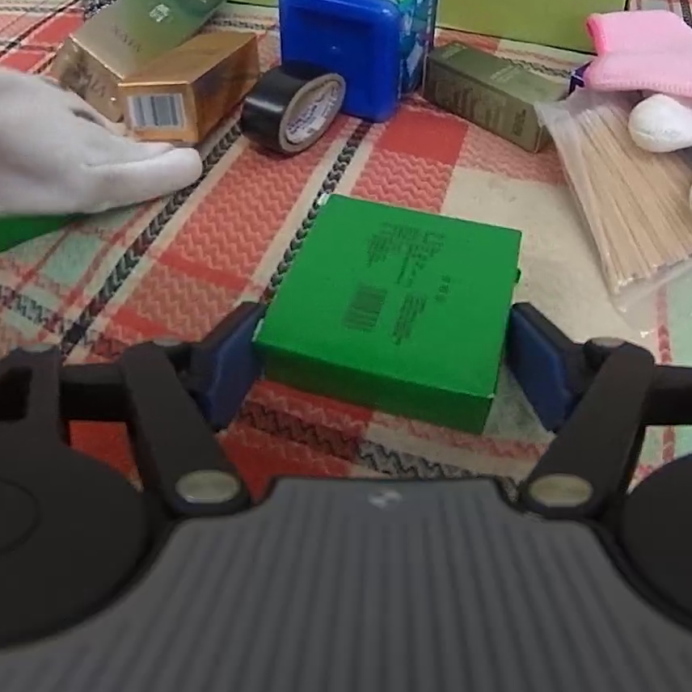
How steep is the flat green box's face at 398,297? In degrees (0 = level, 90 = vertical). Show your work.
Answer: Normal (right, down, forward): (-0.05, -0.53, -0.85)
Up: (-0.04, -0.59, -0.81)
Result: 4°
